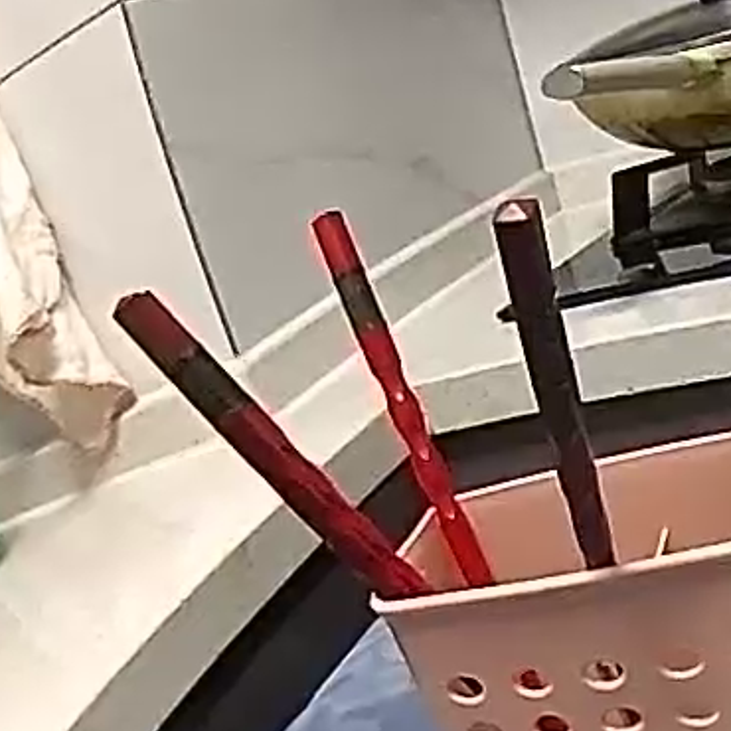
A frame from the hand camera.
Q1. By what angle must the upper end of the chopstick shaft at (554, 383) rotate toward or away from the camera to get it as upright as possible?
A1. Turn it away from the camera by 23 deg.

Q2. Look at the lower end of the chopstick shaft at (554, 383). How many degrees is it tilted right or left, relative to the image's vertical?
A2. Right by 14 deg.

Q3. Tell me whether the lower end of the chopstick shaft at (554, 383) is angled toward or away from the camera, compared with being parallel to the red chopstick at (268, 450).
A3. Away.

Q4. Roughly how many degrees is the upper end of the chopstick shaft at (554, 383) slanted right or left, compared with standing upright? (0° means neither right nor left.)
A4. Right by 3 deg.

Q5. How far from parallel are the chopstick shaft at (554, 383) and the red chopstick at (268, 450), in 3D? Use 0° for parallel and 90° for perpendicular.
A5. 30 deg.

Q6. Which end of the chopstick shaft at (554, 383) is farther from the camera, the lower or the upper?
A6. Lower.

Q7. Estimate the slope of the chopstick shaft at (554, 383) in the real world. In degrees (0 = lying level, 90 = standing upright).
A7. 66 deg.

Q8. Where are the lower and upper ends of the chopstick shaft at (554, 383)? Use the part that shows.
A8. (603, 569) and (510, 199)

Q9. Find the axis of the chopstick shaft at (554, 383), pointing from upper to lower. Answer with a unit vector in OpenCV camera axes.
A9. (0.32, 0.75, 0.58)

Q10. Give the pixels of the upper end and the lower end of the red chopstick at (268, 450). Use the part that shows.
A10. (123, 296) and (418, 605)

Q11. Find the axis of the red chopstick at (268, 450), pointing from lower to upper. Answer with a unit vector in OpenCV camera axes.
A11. (-0.65, -0.73, -0.19)

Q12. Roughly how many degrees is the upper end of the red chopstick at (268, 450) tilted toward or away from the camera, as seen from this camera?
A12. Toward by 11 deg.

